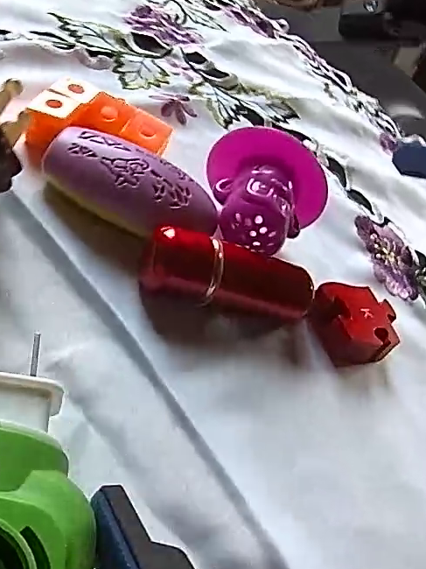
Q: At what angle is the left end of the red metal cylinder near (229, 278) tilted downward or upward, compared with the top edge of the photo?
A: upward by 18 deg
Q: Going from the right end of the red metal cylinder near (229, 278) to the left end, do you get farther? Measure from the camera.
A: no
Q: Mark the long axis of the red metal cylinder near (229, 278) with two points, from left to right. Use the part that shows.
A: (143, 251) and (313, 306)
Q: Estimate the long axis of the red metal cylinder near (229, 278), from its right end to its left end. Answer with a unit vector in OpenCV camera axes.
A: [-0.86, -0.25, -0.45]
